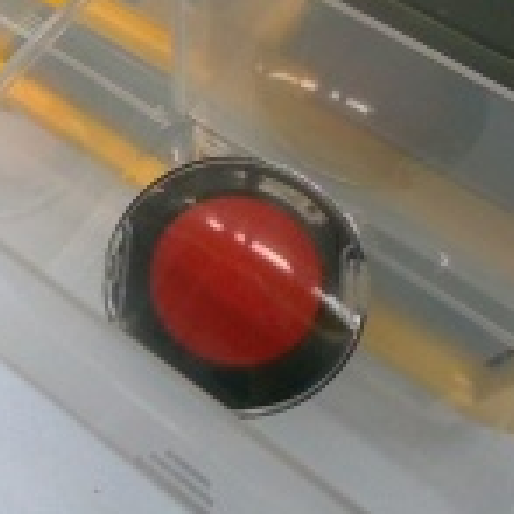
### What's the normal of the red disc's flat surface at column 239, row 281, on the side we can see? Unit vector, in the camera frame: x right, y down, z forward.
x=-0.04, y=-0.13, z=-0.99

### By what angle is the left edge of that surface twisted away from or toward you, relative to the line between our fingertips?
10 degrees away.

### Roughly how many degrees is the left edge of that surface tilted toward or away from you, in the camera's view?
4 degrees away.

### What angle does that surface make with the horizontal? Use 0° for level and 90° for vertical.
14 degrees.

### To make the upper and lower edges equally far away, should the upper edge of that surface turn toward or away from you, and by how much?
Turn it 6 degrees toward me.

